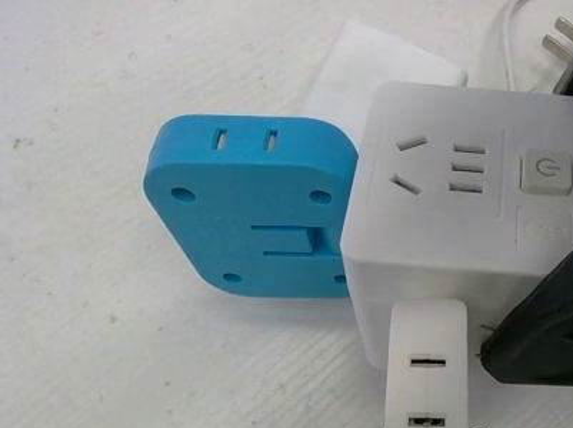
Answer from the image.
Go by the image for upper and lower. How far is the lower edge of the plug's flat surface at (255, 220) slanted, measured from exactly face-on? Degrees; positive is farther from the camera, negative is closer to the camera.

53

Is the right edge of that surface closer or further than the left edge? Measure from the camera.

Closer.

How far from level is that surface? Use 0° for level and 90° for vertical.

76 degrees.

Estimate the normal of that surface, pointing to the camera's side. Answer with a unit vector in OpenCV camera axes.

x=-0.12, y=0.78, z=-0.62

